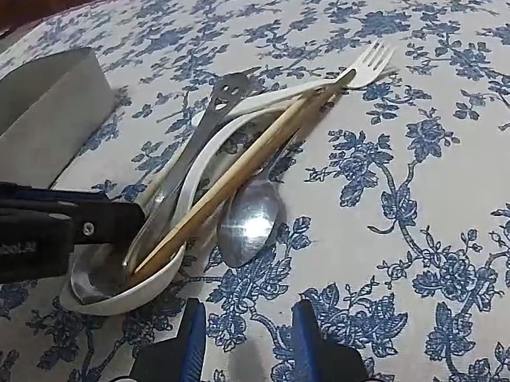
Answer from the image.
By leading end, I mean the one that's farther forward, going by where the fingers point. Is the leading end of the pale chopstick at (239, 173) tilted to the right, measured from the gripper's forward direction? Yes
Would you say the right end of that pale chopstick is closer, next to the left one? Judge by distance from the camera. No
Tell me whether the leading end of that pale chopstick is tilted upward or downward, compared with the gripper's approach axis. Upward
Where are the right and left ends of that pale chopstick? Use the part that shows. (350, 64) and (130, 284)
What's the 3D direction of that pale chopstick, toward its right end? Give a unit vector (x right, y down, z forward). [0.55, -0.60, 0.59]
